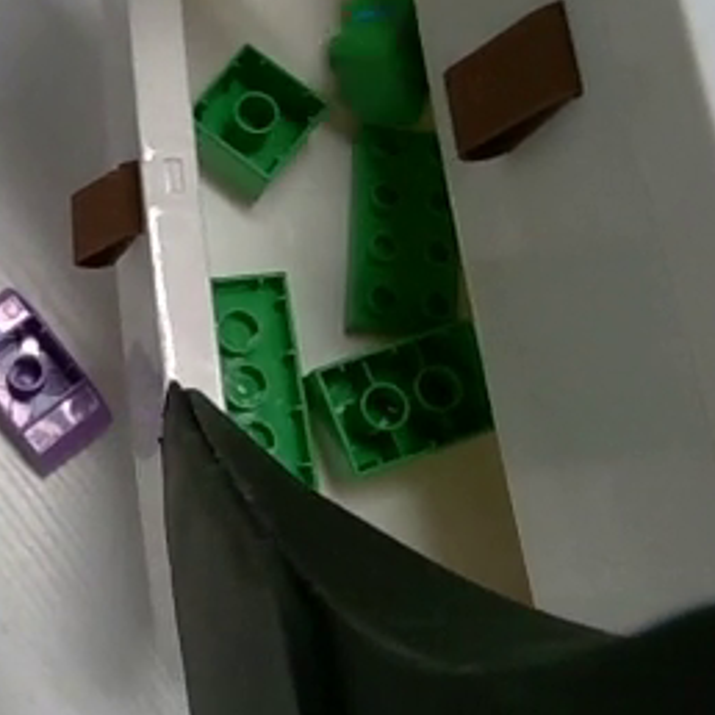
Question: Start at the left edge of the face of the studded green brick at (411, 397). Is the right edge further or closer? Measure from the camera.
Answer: Further.

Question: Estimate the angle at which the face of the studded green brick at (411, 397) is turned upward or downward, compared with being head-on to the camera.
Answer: 13° up.

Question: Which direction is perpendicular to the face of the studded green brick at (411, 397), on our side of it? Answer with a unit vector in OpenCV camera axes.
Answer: [0.22, -0.25, -0.94]

